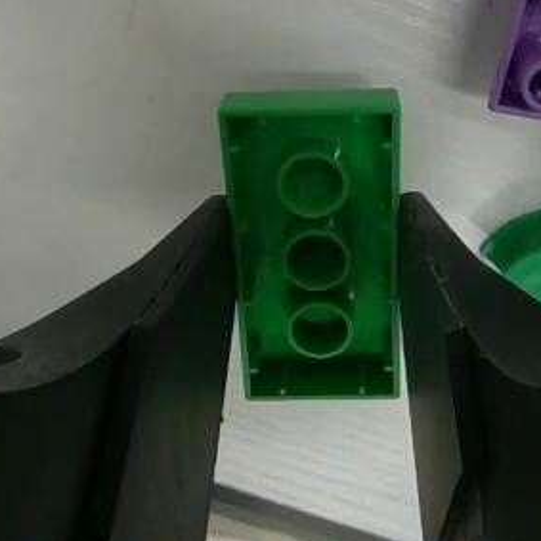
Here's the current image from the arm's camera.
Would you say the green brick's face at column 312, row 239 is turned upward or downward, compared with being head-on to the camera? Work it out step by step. Normal (right, down, forward): (-0.09, 0.52, -0.85)
Result: Down
